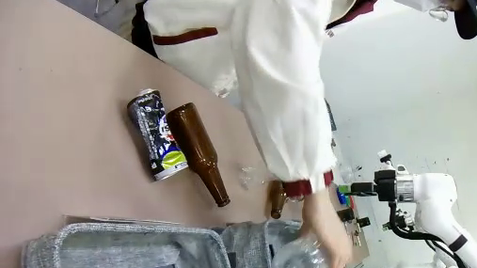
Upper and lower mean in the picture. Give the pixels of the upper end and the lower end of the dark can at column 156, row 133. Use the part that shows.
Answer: column 139, row 92 and column 174, row 174
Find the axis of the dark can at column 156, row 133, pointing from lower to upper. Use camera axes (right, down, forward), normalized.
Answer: (-0.38, -0.92, -0.02)
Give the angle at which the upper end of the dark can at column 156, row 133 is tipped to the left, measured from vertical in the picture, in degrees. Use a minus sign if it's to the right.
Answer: 23
